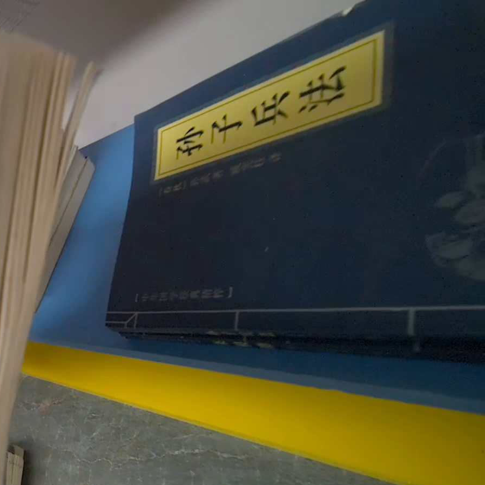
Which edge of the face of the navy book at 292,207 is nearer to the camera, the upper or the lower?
lower

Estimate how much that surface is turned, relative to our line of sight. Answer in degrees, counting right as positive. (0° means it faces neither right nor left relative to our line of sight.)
-18

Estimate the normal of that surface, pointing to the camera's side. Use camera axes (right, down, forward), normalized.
x=-0.35, y=-0.38, z=-0.86

